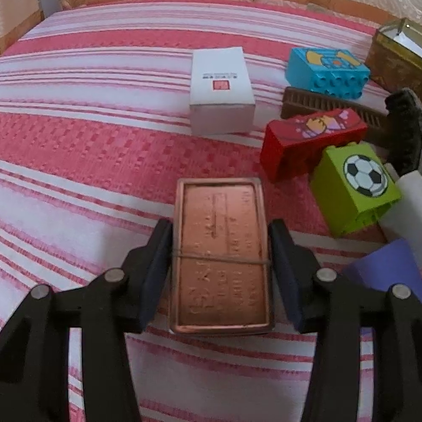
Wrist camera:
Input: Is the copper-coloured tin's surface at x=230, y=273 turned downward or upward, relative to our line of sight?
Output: Up
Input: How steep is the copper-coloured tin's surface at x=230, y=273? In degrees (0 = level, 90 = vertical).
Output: 2°
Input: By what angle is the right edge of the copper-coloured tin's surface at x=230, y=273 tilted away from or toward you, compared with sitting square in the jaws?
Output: Toward by 1°
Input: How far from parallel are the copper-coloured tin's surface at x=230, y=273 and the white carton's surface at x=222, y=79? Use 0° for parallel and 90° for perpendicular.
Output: 1°
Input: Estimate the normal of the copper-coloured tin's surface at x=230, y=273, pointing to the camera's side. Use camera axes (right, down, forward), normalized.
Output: (-0.03, -0.43, -0.90)
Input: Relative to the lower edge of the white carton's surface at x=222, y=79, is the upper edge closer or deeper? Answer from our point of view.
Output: Deeper
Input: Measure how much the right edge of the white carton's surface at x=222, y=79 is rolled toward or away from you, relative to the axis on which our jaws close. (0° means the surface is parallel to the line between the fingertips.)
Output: Toward by 1°
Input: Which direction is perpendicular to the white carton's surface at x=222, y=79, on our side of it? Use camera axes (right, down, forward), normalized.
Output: (-0.02, -0.44, -0.90)
